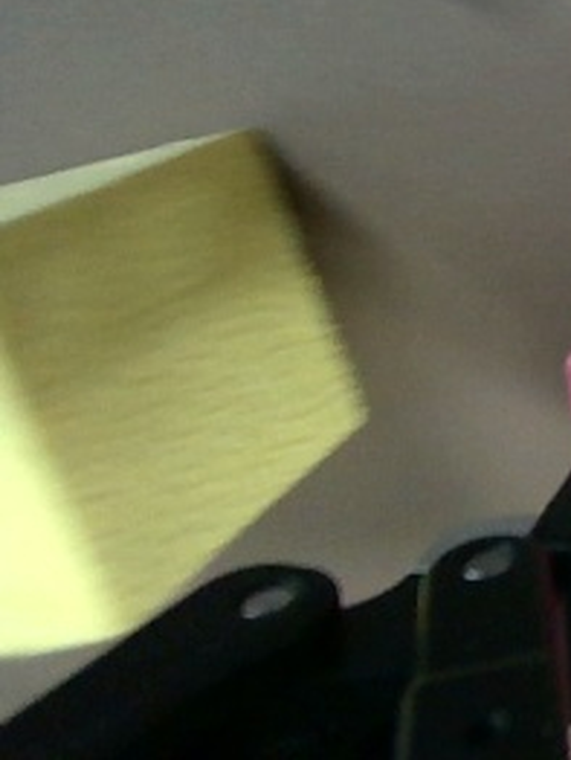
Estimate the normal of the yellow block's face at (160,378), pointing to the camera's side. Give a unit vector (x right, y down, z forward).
[0.76, -0.11, -0.64]

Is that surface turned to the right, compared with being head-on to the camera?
Yes

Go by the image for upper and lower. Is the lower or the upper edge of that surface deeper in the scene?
The upper edge

